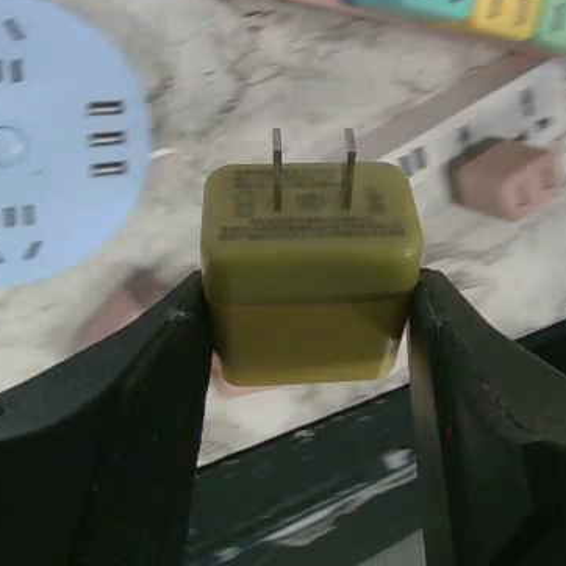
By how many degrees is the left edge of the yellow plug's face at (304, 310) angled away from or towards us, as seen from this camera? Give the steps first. Normal (right, down, forward): (0.06, 0.74, -0.67)
Result: 7 degrees towards us
